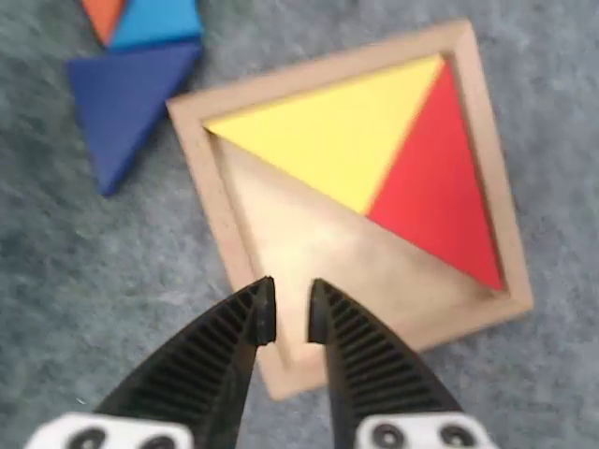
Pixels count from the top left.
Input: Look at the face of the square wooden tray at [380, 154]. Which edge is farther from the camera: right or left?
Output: right
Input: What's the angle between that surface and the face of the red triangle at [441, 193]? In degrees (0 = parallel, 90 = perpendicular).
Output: 1°
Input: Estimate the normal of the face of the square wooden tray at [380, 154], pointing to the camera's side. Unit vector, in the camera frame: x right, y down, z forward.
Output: [0.14, 0.12, -0.98]
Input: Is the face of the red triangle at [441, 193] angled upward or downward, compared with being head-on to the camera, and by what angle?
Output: 3° down
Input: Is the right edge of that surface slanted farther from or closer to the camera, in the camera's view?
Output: farther
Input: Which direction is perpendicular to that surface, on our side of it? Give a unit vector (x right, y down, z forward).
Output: [0.12, 0.12, -0.99]
